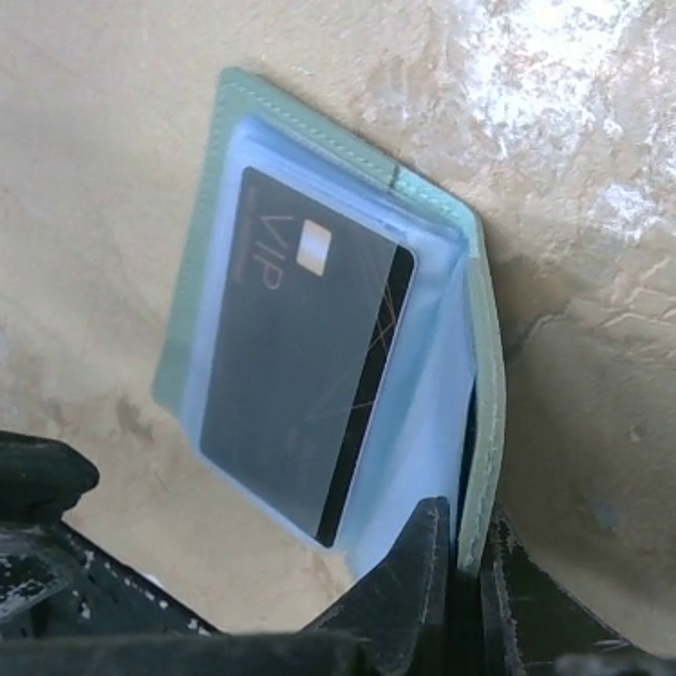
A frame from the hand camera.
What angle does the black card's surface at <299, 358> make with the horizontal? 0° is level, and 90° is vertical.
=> 5°
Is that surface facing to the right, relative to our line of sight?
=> no
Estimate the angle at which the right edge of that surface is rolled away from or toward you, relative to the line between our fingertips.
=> 38° toward
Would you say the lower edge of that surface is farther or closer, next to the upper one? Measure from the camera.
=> farther
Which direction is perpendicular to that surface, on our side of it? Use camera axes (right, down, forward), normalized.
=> [-0.75, 0.14, -0.65]
